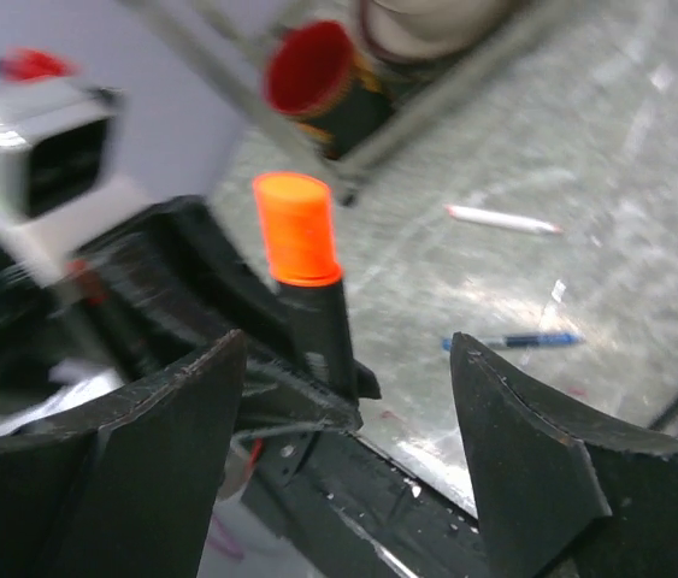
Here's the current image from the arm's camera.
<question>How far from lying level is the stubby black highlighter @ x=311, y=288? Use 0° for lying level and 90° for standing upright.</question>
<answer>51°</answer>
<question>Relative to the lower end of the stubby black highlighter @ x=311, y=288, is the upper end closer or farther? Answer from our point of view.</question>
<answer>closer</answer>
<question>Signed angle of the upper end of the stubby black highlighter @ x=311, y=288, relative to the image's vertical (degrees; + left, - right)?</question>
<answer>13</answer>
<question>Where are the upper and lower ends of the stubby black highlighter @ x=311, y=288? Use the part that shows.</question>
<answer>x=285, y=170 and x=337, y=404</answer>
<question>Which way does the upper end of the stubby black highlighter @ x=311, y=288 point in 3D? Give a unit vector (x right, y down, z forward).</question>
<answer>[-0.14, -0.80, -0.58]</answer>
